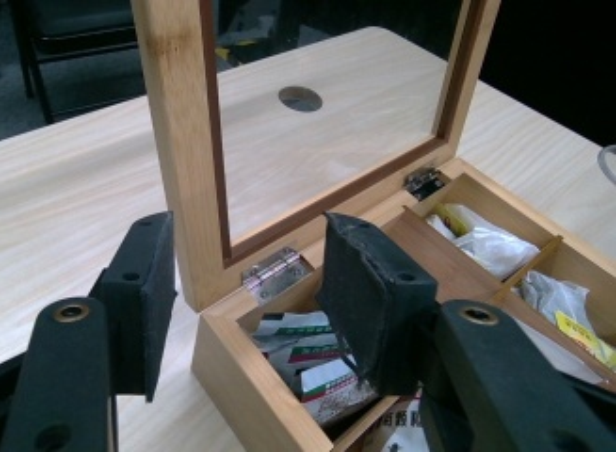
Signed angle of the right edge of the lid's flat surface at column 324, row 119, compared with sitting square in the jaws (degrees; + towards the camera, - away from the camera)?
-36
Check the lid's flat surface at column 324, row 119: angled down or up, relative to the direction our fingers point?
down
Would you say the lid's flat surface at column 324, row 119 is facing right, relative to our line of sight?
yes
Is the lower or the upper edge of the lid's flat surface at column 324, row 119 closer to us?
upper
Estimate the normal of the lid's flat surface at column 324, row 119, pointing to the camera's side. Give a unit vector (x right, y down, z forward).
[0.73, 0.42, -0.54]
